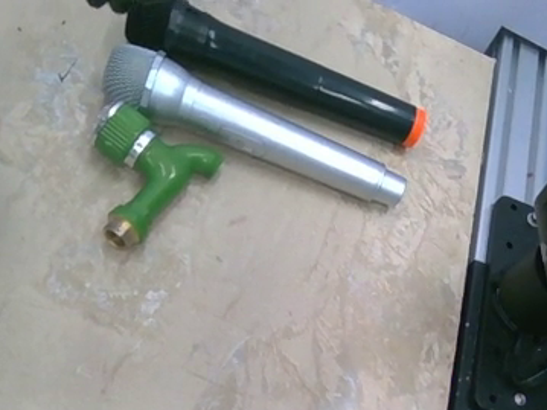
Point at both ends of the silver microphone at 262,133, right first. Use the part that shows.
403,196 and 107,65
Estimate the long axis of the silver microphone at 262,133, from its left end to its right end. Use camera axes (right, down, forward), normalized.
[0.92, 0.36, 0.16]
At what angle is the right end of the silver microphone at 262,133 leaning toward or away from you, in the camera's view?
away by 7°
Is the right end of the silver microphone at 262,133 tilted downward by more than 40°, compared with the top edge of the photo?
nope
